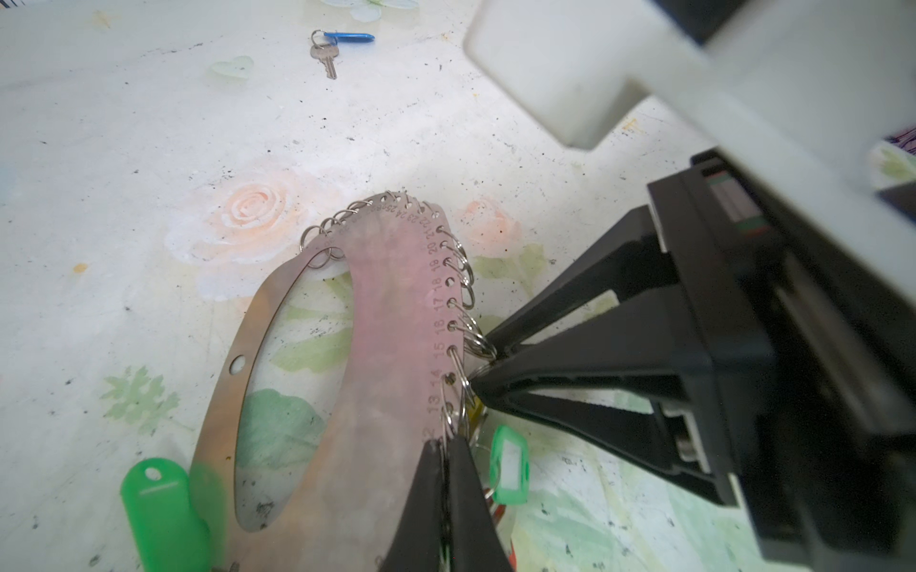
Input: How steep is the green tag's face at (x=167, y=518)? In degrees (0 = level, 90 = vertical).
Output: 56 degrees
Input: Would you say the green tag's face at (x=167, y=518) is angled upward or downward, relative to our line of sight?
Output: upward
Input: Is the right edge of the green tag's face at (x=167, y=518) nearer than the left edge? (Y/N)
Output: N
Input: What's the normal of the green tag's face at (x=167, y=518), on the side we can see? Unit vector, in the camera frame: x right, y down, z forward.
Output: x=0.72, y=-0.69, z=-0.12
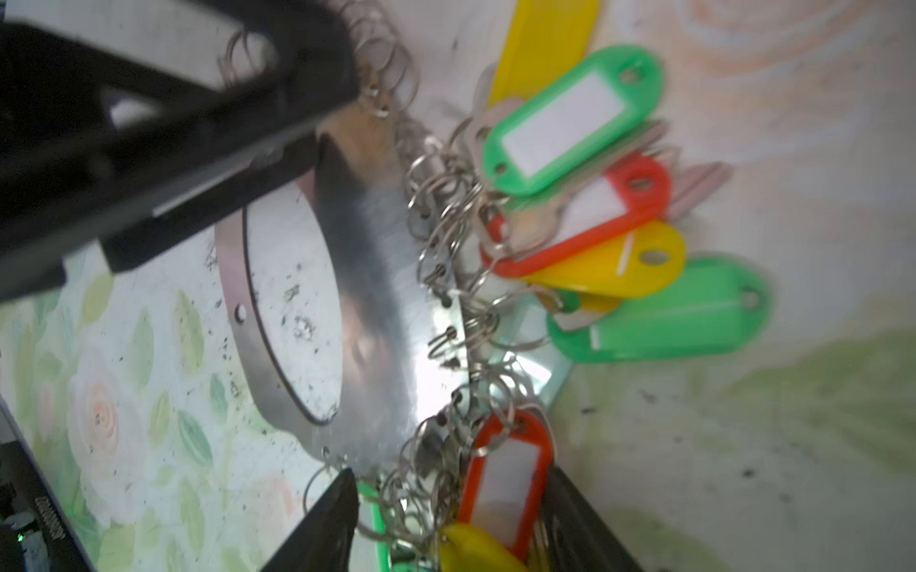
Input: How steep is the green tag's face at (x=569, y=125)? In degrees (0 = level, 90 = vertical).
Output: 10 degrees
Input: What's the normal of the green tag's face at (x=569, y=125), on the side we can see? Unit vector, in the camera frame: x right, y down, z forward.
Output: x=-0.25, y=-0.13, z=-0.96
